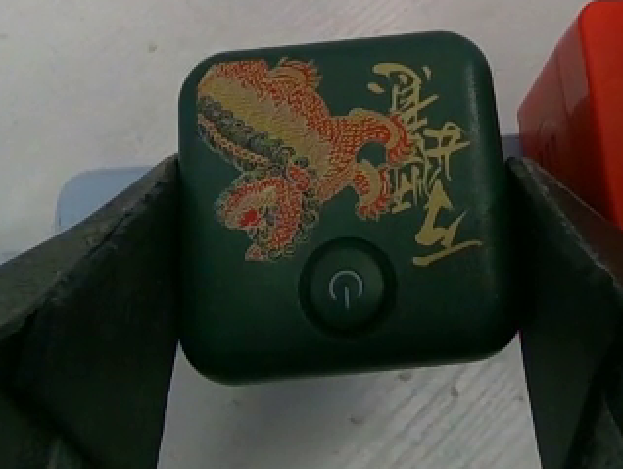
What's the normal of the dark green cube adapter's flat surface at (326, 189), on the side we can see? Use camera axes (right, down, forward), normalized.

(-0.11, -0.04, -0.99)

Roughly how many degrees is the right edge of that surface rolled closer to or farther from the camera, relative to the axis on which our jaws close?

closer to the camera by 1°

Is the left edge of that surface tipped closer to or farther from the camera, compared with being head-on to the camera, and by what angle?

farther from the camera by 5°

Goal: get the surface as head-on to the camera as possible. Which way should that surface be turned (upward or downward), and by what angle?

turn it downward by 5°

